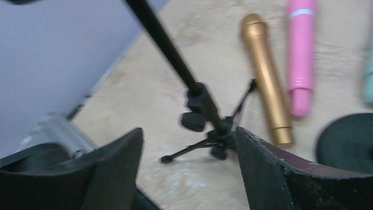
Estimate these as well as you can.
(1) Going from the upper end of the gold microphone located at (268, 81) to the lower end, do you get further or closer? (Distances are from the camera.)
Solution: closer
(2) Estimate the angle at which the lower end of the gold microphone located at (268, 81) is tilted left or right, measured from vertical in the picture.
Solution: right by 15 deg
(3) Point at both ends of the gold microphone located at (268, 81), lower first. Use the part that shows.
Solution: (286, 147) and (249, 14)
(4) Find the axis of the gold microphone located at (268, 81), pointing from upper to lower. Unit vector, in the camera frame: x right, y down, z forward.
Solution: [0.04, 0.89, -0.45]
